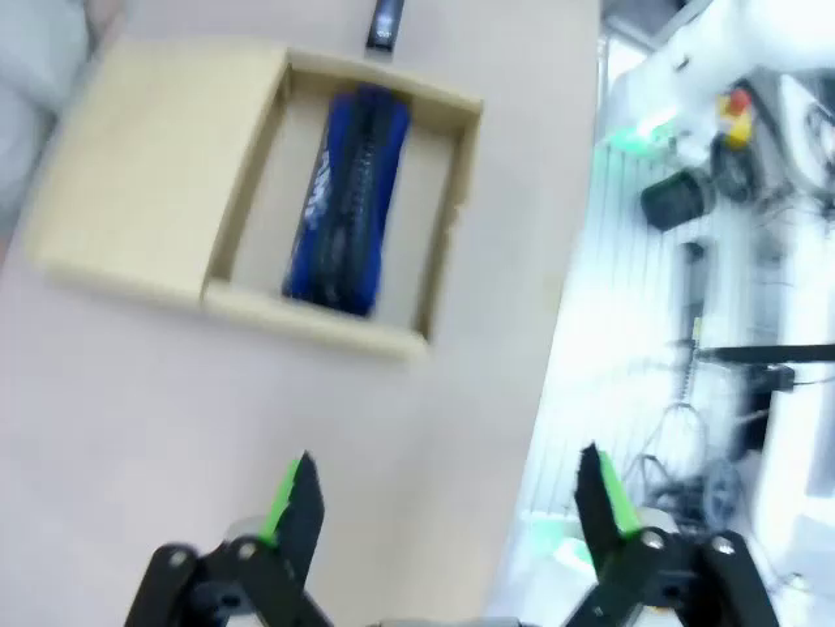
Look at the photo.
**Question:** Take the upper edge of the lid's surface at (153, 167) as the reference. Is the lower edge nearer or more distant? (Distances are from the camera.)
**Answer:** nearer

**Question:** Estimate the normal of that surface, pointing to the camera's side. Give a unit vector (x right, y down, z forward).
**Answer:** x=0.08, y=-0.16, z=-0.98

